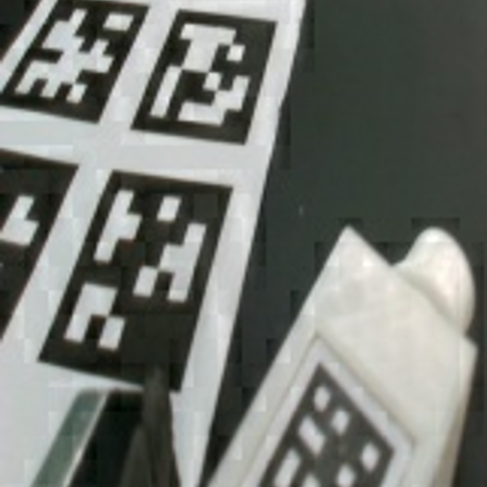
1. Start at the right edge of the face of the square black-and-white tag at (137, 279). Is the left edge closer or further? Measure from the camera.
Further.
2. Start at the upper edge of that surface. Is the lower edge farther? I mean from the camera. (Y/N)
N
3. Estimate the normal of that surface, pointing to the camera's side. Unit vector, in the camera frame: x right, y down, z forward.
(-0.19, -0.65, -0.73)
